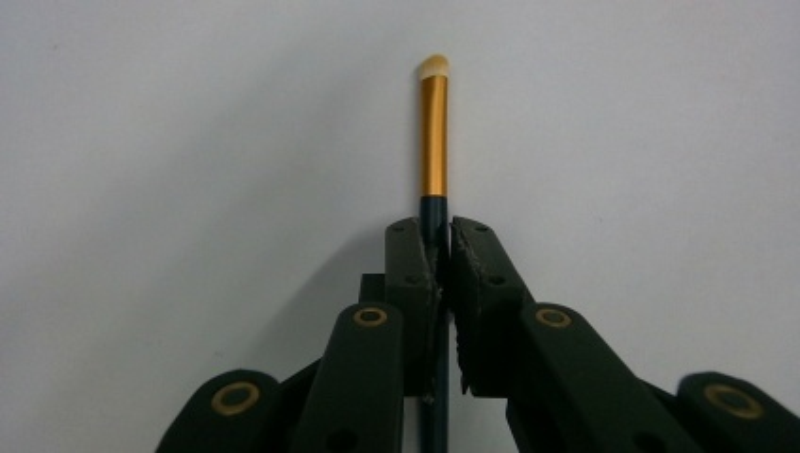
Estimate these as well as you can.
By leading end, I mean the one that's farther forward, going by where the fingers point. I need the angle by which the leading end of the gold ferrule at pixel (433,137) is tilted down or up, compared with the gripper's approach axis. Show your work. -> Ends: upper (435,76); lower (432,195)
Axis, lower to upper (right, down, forward): (0.03, -0.99, 0.10)
Fingers: (0.00, -0.32, 0.95)
Result: 66 deg up
